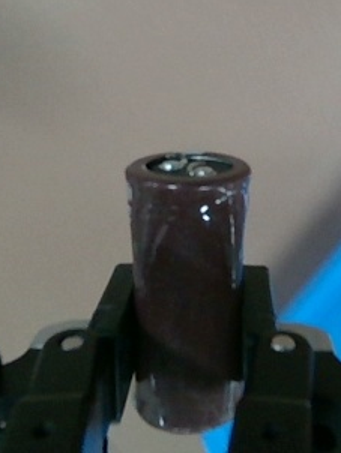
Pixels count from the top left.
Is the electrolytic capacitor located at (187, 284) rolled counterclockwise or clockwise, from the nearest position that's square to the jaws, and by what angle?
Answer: 2 degrees CCW
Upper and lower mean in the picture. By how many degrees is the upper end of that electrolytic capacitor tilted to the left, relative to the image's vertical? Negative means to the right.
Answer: 3
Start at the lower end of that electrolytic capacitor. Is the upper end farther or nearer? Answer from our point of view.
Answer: nearer
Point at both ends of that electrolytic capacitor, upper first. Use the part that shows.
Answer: (179, 153) and (195, 432)
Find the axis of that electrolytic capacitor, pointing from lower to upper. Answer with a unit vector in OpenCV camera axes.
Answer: (-0.07, -0.95, -0.31)
